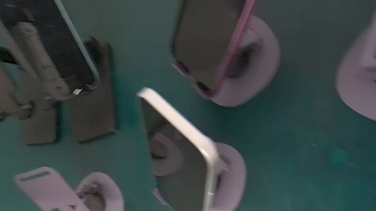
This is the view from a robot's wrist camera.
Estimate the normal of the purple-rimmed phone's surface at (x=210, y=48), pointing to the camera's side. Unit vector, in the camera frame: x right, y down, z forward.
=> (-0.70, 0.20, -0.68)
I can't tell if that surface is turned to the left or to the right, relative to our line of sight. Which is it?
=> left
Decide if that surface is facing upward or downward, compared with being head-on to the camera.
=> down
